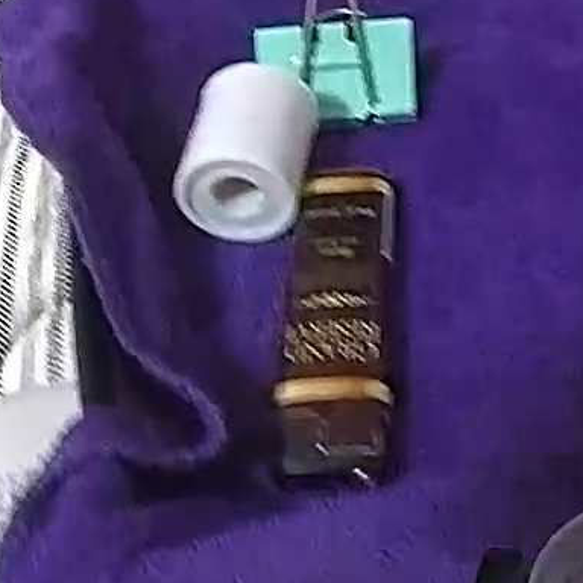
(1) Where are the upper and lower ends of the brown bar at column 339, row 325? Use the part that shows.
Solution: column 349, row 169 and column 335, row 481
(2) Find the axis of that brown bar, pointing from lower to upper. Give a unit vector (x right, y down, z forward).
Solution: (0.07, -0.79, 0.61)
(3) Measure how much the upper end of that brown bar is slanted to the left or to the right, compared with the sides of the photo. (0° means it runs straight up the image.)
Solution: 3 deg right
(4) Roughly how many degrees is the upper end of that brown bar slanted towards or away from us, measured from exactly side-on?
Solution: 37 deg away
